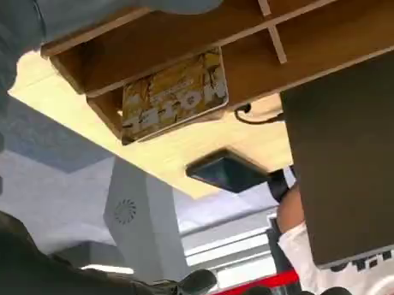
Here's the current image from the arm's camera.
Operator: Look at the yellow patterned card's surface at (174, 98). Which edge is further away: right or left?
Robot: Left
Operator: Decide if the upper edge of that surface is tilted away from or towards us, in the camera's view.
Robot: Away
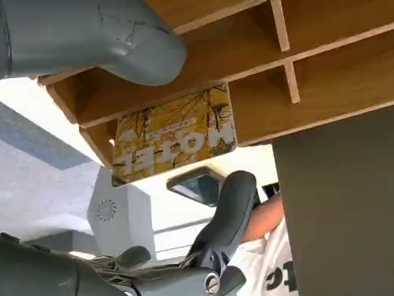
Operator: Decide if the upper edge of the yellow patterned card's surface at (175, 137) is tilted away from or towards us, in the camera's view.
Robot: Away
